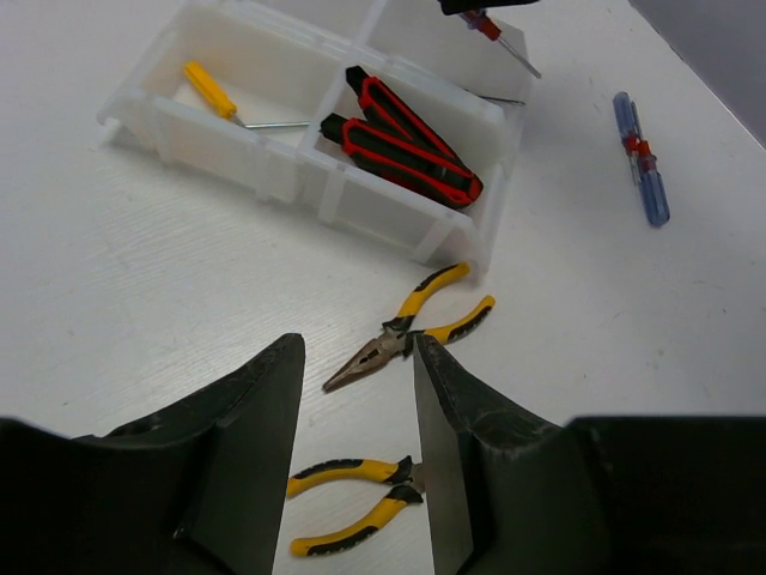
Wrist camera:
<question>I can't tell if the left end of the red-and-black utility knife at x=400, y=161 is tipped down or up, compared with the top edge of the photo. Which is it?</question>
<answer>Up.</answer>
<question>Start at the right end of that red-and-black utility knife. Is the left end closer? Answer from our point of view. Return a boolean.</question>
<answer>True</answer>
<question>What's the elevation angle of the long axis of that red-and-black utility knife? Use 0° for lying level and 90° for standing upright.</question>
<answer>22°.</answer>
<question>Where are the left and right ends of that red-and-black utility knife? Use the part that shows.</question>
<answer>x=322, y=123 and x=477, y=198</answer>
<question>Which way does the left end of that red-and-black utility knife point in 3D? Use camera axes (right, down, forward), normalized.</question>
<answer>x=-0.83, y=-0.26, z=-0.49</answer>
